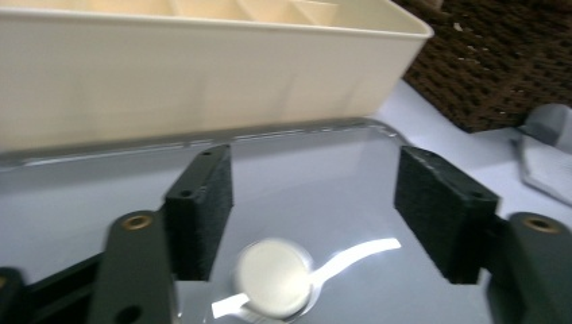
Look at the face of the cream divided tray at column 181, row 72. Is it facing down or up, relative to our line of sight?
Down
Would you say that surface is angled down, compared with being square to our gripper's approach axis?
Yes
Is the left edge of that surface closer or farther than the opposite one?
Closer
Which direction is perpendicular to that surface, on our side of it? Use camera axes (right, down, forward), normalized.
x=0.38, y=0.76, z=-0.53
